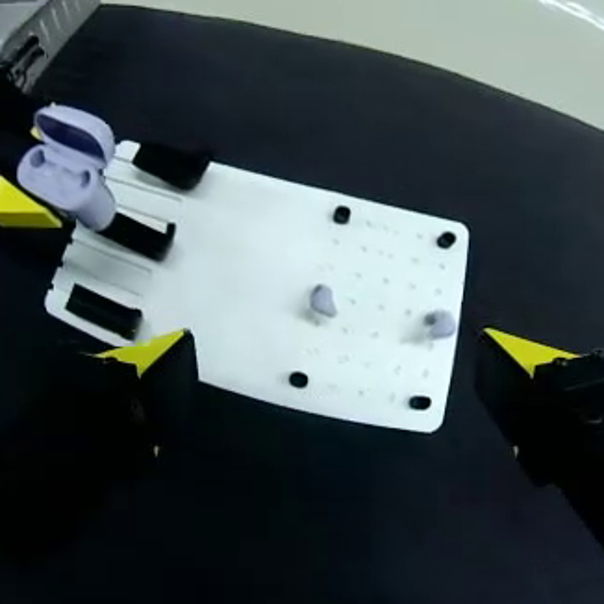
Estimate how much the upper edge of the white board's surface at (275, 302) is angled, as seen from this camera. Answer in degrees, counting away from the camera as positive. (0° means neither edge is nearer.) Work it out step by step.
Normal (right, down, forward): x=0.02, y=-0.22, z=-0.98
Result: 12

